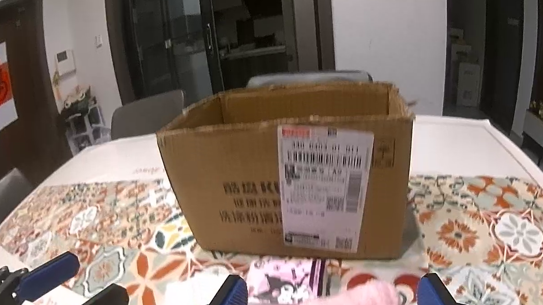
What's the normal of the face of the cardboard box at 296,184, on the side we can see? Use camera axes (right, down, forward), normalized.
[-0.28, 0.44, -0.85]

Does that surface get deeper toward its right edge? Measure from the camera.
No

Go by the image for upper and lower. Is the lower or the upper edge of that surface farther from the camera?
The lower edge

